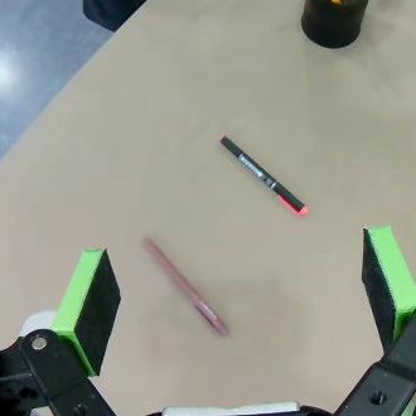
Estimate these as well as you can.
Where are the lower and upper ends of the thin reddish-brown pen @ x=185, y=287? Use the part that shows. x=226, y=334 and x=145, y=238
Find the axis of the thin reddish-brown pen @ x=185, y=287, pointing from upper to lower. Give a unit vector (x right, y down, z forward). x=0.64, y=0.73, z=-0.24
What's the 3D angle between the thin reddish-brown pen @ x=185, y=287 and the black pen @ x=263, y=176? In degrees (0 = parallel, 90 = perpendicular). 4 deg
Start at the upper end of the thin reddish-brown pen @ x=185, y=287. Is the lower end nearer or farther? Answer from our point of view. nearer
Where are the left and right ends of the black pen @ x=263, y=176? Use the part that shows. x=221, y=137 and x=306, y=215
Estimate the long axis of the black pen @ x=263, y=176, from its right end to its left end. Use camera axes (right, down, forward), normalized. x=-0.70, y=-0.68, z=0.21
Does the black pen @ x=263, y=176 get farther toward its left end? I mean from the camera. yes
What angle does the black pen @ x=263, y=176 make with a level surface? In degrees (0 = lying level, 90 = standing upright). 0 deg
